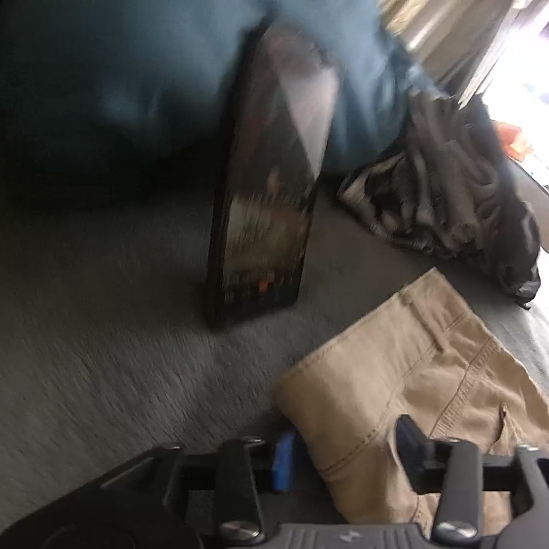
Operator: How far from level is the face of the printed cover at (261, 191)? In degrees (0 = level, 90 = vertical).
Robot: 62 degrees
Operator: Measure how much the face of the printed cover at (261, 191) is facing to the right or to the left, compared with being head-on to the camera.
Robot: 42 degrees right
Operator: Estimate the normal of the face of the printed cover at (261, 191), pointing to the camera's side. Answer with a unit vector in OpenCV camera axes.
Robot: [0.69, 0.31, -0.66]
